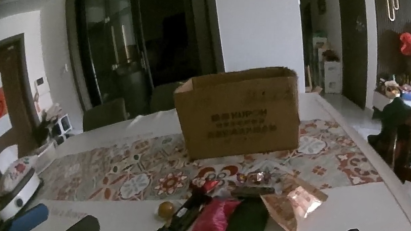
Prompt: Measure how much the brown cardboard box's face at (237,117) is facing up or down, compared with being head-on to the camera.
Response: down by 22°

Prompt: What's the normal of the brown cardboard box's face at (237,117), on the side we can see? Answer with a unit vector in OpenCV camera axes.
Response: [-0.19, 0.38, -0.91]

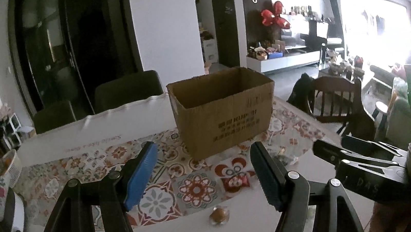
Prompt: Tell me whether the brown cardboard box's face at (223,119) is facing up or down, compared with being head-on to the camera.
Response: down

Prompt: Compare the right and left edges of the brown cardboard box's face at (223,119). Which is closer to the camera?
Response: left

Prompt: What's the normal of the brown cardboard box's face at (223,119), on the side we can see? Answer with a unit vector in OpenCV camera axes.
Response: [0.40, 0.51, -0.76]

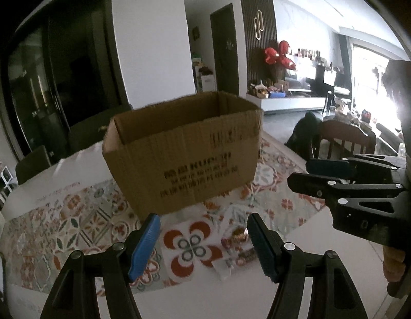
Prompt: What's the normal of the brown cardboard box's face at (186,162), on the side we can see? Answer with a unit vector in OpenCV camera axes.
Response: [0.39, 0.55, -0.74]

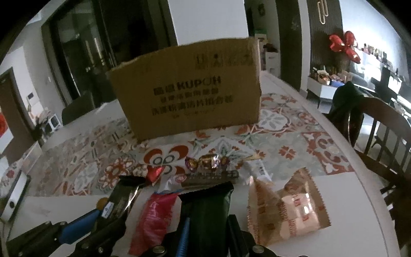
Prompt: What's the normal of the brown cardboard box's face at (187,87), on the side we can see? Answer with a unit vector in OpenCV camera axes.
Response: [0.01, 0.56, -0.83]

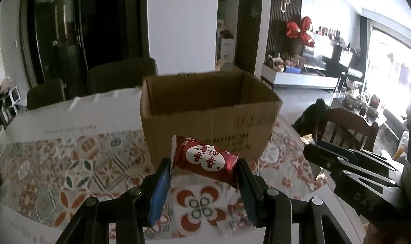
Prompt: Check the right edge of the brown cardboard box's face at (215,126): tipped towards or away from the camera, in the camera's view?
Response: away

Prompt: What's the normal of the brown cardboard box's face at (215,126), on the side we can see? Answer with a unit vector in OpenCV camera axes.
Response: [0.26, 0.62, -0.74]

